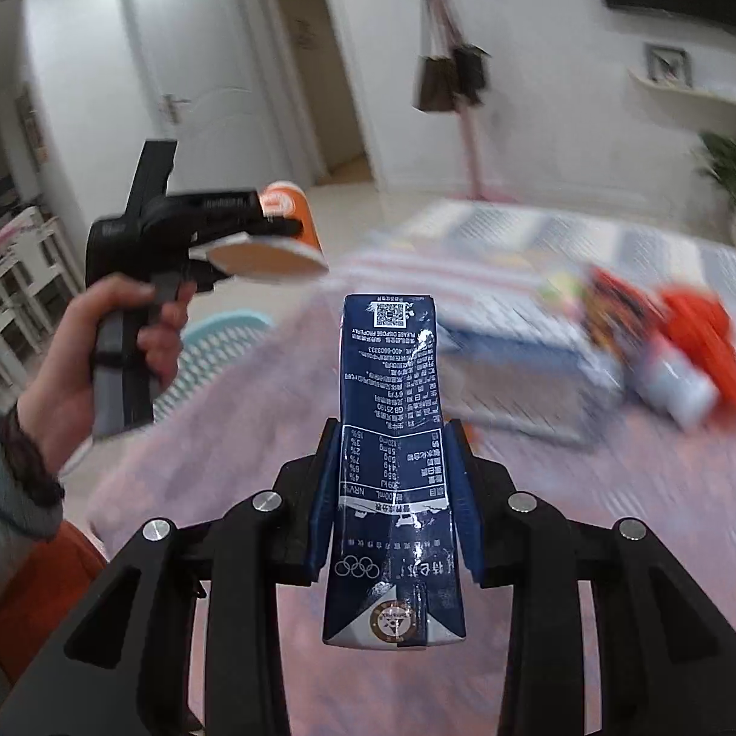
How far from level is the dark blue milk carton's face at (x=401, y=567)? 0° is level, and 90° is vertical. 14 degrees
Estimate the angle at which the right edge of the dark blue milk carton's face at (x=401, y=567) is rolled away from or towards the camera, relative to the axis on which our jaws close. 0 degrees
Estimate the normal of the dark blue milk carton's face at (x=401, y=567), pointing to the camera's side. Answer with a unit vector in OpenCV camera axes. x=-0.06, y=-0.62, z=-0.79
